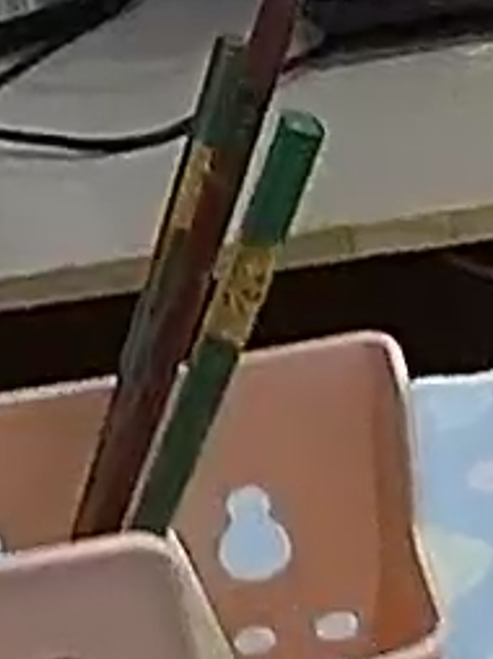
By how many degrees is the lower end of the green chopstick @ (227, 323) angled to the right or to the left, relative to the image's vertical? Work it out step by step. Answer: Ends: lower (146, 532); upper (307, 114)
Result: left by 21 degrees
